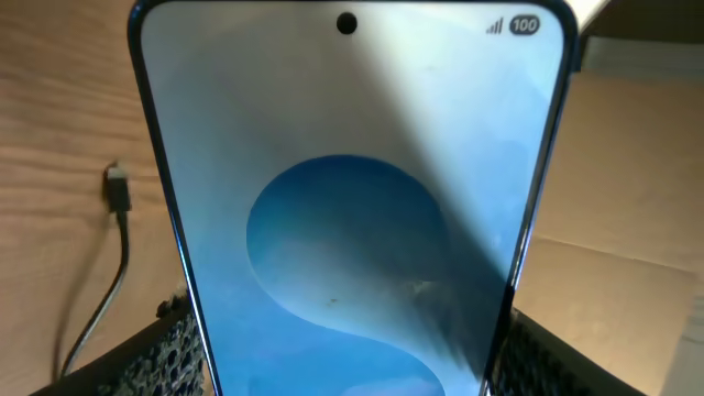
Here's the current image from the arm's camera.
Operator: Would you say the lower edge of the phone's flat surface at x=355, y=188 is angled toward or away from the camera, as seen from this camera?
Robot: Away
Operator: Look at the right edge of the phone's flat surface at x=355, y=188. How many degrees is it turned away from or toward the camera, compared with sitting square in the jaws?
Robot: 2 deg toward
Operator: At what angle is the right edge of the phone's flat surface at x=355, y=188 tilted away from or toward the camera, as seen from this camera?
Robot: 2 deg toward
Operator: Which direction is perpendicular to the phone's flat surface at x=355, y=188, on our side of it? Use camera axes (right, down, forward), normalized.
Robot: x=-0.04, y=0.39, z=-0.92
